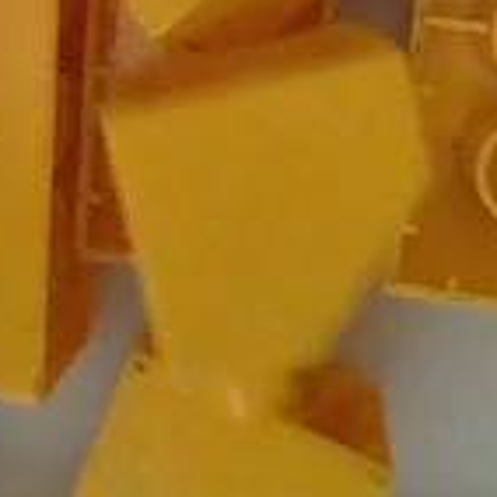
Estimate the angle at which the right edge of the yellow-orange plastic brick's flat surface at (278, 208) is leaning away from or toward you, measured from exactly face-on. Away from me by 2°
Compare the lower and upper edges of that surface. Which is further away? The lower edge
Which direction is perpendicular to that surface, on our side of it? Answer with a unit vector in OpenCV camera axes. [0.01, 0.33, -0.94]
